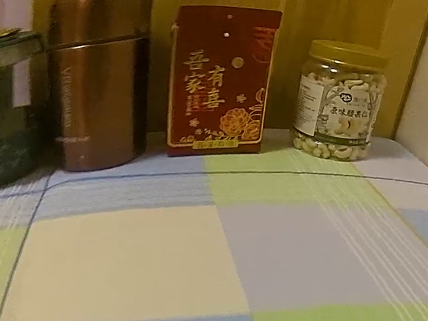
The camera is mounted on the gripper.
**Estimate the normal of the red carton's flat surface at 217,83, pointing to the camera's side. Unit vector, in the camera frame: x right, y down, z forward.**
[0.17, 0.36, -0.92]

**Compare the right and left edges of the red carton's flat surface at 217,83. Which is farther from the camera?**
The right edge

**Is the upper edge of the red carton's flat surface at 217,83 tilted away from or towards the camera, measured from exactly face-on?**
Towards the camera

